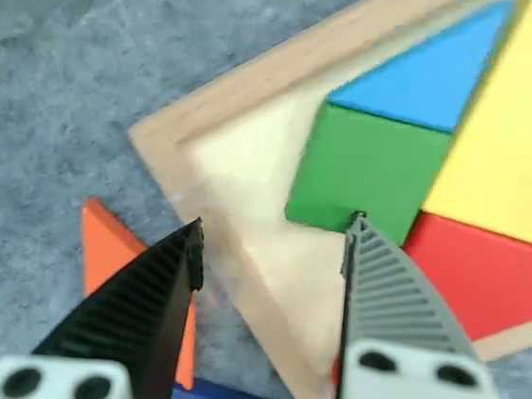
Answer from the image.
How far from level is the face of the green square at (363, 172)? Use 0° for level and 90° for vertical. 1 degree
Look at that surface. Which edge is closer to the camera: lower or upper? upper
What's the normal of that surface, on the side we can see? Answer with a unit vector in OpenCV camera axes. (0.02, 0.41, -0.91)
